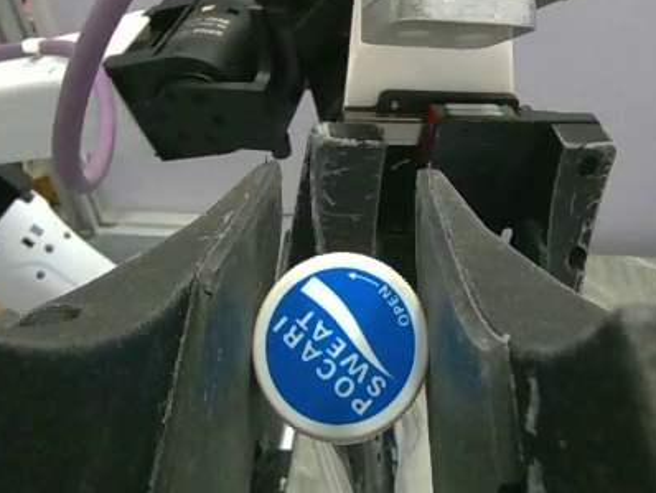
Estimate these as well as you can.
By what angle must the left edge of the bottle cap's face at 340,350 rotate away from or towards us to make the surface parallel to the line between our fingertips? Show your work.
Normal (right, down, forward): [-0.08, -0.07, -0.99]
Line between the fingertips: [1.00, 0.01, -0.07]
Result: turn it 1 deg towards us

